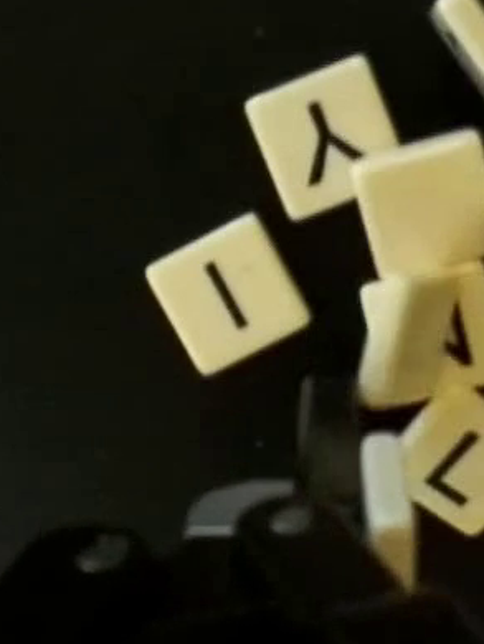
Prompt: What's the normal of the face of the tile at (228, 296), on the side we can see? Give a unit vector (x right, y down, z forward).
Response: (-0.11, 0.21, -0.97)

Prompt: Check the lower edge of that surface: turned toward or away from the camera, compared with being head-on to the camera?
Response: away

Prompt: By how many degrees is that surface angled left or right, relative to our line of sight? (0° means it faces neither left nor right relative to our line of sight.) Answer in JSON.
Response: {"direction": "left", "degrees": 7}

